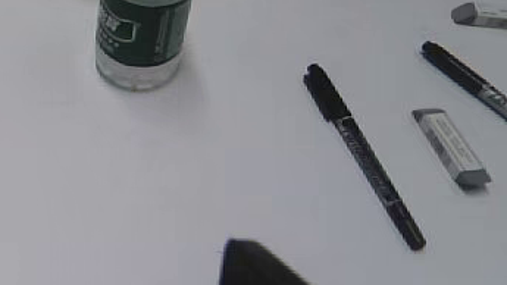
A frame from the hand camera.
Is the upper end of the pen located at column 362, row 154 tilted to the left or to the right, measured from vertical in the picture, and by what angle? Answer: to the left by 31°
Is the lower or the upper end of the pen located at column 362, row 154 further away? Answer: the upper end
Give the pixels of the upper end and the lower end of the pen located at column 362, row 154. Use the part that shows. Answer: column 308, row 66 and column 420, row 249
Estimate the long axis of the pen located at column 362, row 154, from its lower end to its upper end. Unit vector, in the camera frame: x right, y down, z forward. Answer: x=-0.35, y=-0.77, z=0.54
